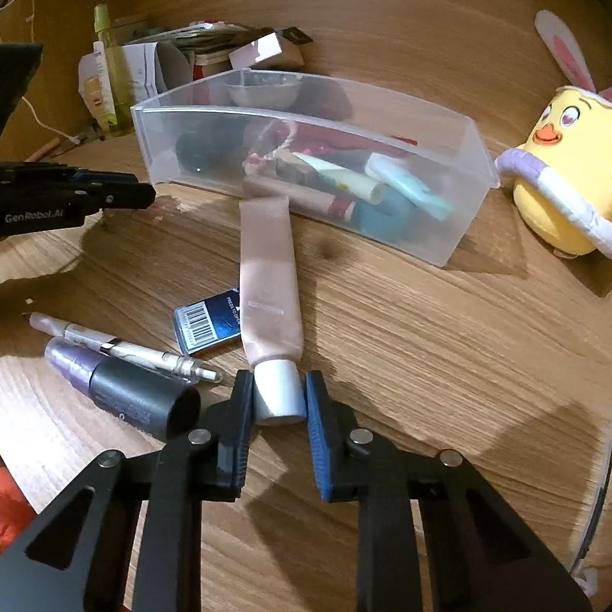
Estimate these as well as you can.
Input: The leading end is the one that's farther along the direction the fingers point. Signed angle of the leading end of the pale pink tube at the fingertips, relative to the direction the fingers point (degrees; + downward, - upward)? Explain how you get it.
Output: Ends: upper (262, 197); lower (278, 424)
Axis, lower to upper (right, down, forward): [-0.13, -0.80, 0.58]
Fingers: [-0.10, -0.25, 0.96]
Result: -39
